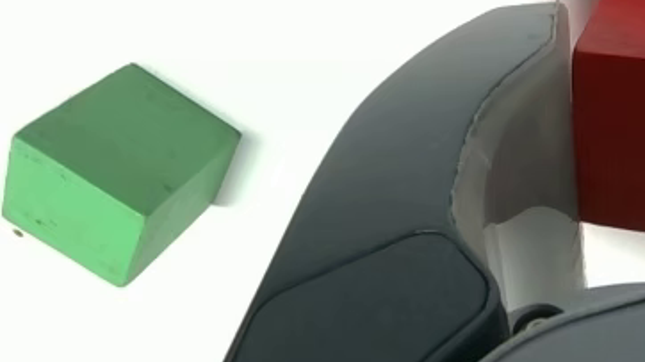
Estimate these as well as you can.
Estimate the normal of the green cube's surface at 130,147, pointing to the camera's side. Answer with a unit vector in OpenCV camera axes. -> x=0.28, y=-0.50, z=-0.82
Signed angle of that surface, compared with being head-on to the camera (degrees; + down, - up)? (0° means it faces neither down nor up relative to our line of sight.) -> -33
